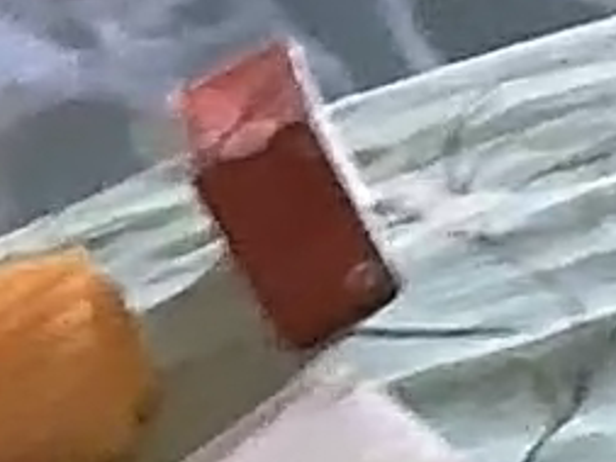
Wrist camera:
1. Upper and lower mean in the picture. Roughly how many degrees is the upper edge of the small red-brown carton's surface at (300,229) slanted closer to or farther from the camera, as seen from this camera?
closer by 18°
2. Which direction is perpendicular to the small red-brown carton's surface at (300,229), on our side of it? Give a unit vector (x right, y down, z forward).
(0.05, 0.31, -0.95)
